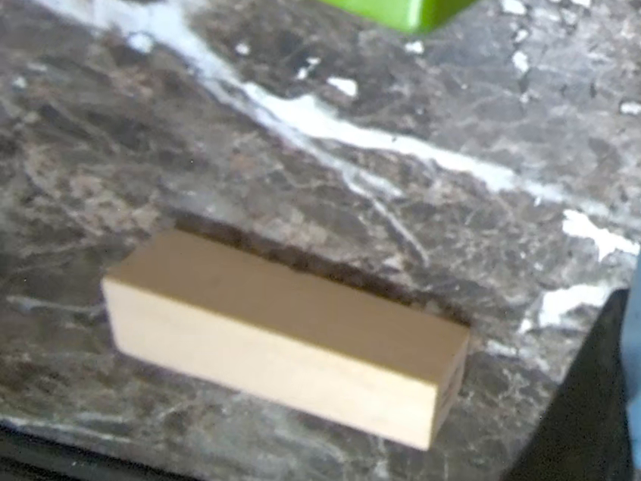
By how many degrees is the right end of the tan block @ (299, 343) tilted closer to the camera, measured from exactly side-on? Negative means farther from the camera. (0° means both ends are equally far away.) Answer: 24
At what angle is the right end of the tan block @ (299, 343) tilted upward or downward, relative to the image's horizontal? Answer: downward by 19 deg
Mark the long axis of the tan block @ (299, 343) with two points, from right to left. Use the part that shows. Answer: (455, 397) and (104, 278)
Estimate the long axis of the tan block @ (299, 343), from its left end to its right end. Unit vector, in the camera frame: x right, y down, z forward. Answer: (0.81, 0.40, -0.43)
